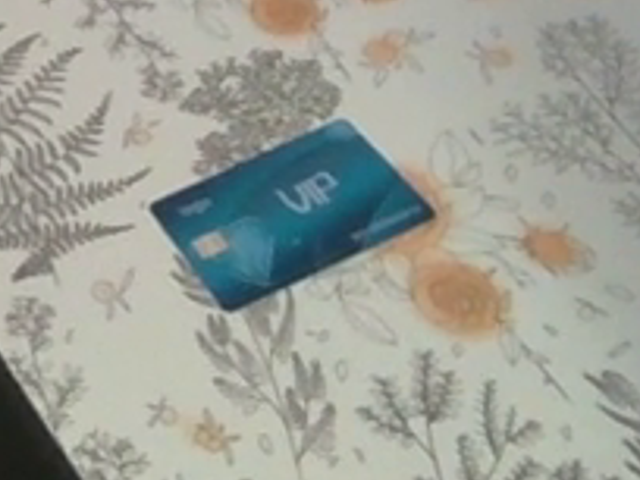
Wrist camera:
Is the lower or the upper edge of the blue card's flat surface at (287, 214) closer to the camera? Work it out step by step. Normal (right, down, forward): (0.03, -0.61, -0.79)
Result: lower
